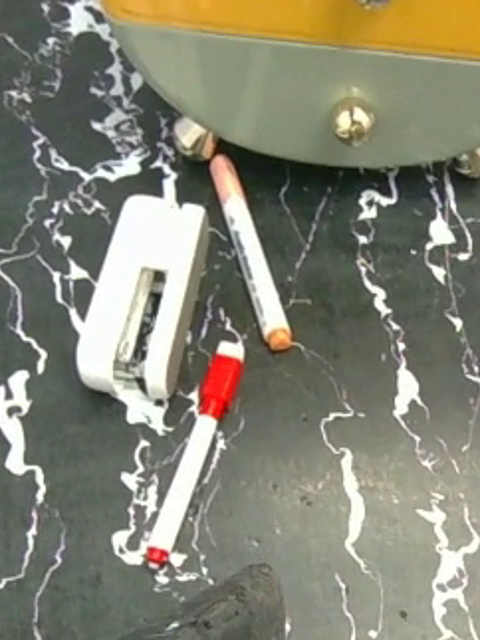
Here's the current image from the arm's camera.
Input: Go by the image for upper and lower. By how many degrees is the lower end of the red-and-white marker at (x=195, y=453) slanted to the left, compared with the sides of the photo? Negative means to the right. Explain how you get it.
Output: Ends: lower (x=152, y=566); upper (x=236, y=342)
Result: 21
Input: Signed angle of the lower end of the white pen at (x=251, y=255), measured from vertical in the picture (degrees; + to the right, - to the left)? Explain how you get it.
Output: Ends: lower (x=282, y=350); upper (x=217, y=153)
Result: 18
